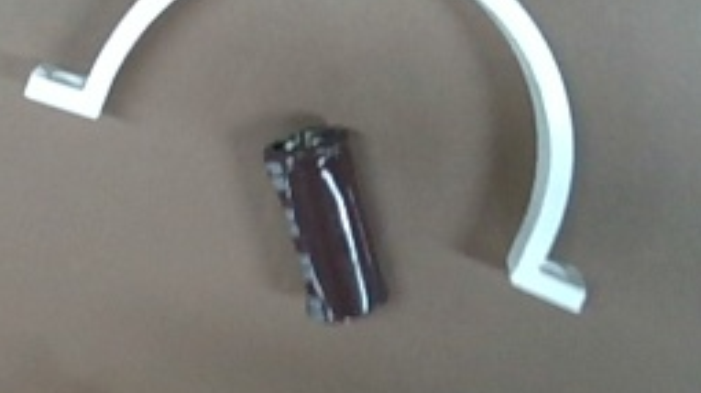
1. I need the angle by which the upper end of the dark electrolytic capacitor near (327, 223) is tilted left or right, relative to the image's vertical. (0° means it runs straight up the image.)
15° left
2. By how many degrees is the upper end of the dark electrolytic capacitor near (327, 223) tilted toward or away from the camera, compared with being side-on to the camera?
15° toward the camera
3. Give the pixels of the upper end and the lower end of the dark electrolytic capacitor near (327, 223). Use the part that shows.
(302, 128) and (353, 318)
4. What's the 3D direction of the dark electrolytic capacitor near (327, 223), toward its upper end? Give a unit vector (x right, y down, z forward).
[-0.25, -0.94, -0.24]
